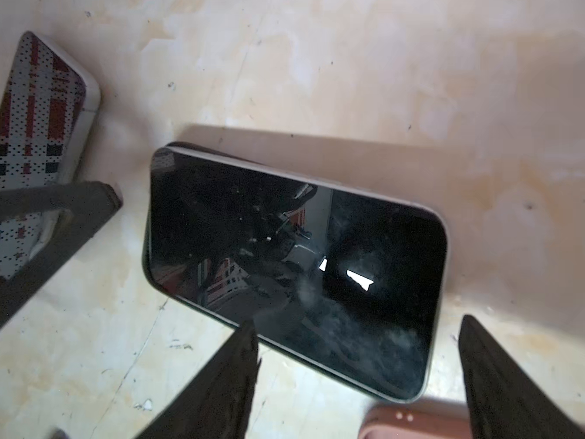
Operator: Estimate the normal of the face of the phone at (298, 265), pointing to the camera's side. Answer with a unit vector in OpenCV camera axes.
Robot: [-0.49, 0.22, -0.84]
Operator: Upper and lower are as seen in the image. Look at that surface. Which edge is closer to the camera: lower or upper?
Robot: the upper edge
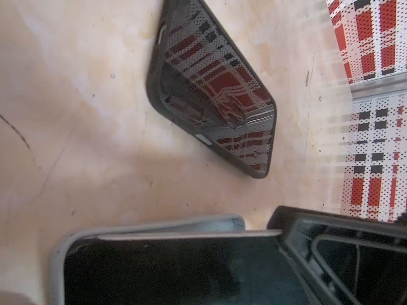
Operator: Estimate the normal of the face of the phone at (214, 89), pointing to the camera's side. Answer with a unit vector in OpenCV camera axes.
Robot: [0.79, -0.04, -0.61]
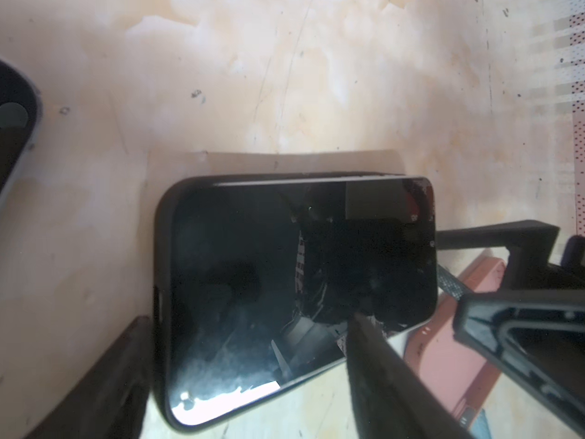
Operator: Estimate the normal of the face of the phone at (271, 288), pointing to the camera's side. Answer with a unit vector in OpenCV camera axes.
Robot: [0.61, 0.13, -0.78]
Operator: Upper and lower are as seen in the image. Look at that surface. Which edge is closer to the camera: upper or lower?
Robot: the upper edge
